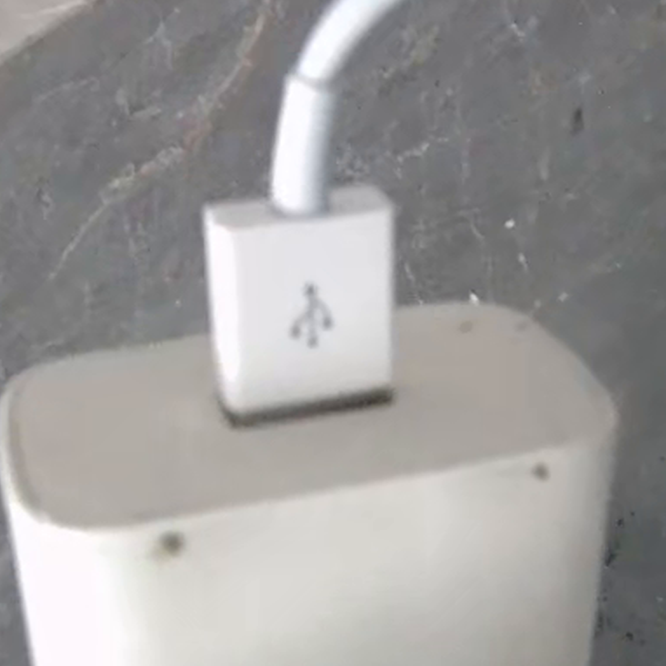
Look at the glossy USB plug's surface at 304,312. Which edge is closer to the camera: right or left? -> The left edge
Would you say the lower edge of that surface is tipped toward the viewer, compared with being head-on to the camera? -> No
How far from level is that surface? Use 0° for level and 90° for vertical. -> 67 degrees
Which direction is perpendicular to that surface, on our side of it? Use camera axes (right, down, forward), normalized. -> x=0.26, y=0.17, z=-0.95
